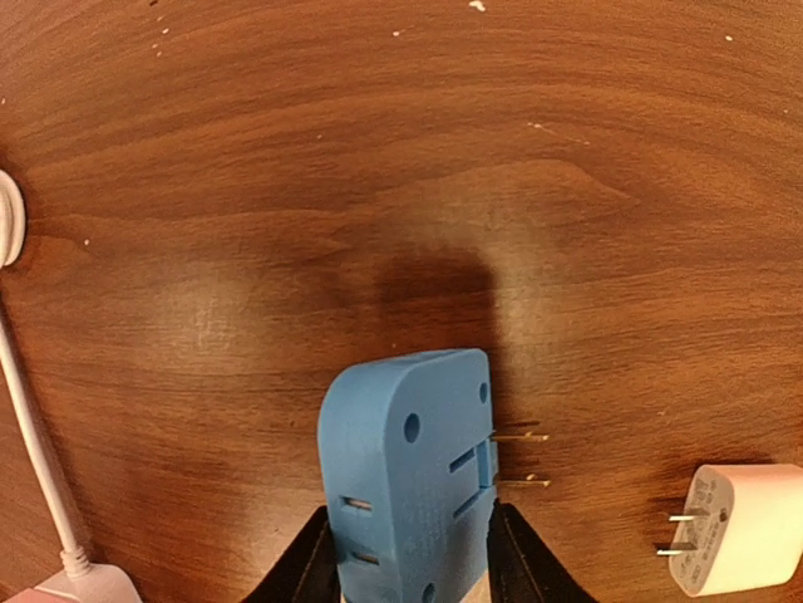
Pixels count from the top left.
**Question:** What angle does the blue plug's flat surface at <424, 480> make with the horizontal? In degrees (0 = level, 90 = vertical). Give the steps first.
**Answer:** Normal (right, down, forward): (0.82, -0.08, -0.56)
Up: (-0.13, -0.04, -0.99)
Result: 63°

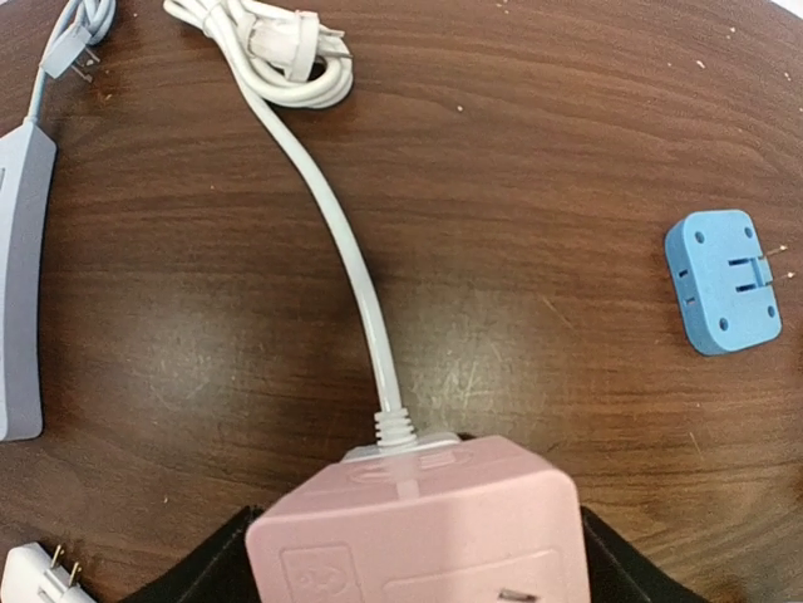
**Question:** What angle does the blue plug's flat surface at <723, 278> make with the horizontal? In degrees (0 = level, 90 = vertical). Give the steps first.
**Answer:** Normal (right, down, forward): (-0.02, -0.23, -0.97)
Up: (-0.01, -0.24, -0.97)
Result: 1°

